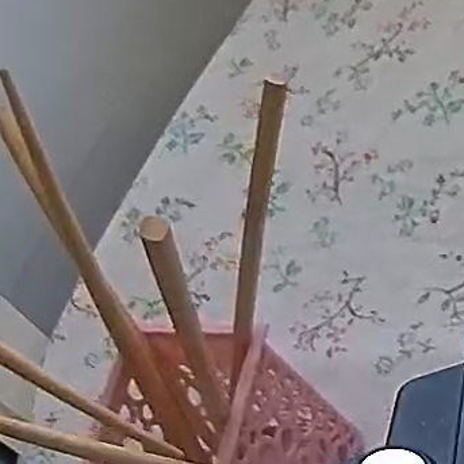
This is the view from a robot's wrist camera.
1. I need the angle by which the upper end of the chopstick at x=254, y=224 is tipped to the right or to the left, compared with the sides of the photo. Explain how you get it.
Ends: upper x=276, y=79; lower x=238, y=370
Result: Right by 7 degrees.
